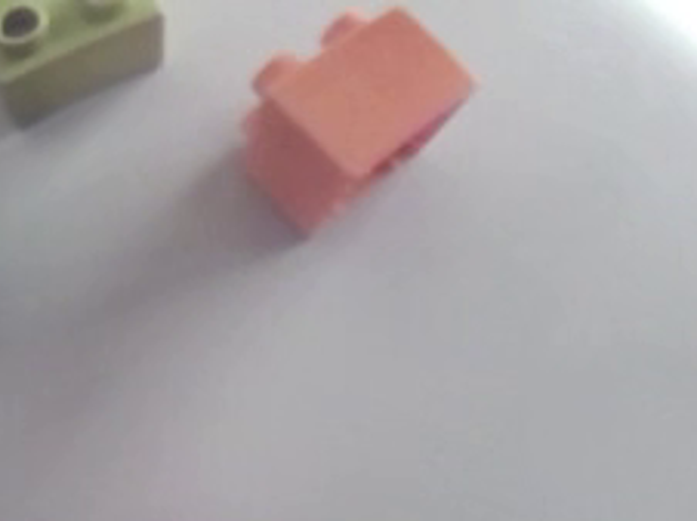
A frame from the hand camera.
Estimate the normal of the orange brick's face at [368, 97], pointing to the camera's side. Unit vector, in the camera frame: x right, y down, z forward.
(0.28, -0.26, -0.92)
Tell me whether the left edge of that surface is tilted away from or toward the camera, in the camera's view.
Toward the camera.
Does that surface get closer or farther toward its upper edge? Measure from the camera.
Farther.
